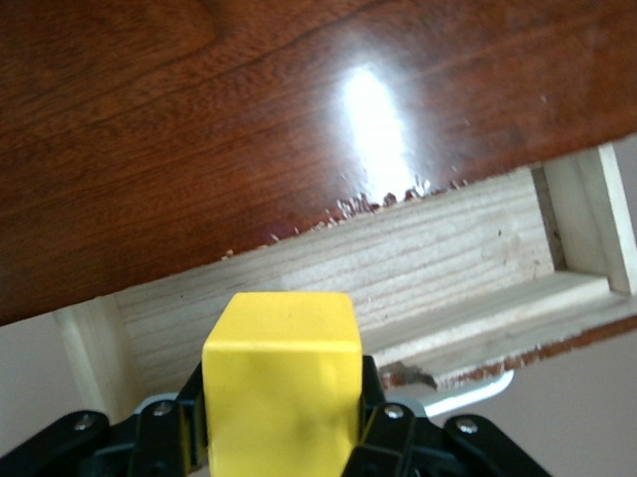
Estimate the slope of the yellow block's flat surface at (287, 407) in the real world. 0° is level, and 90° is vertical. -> 7°
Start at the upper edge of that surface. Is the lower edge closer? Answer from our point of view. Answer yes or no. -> no
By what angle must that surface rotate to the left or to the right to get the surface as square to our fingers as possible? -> turn it to the right by 1°
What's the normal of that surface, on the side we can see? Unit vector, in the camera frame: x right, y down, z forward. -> x=-0.01, y=0.13, z=-0.99
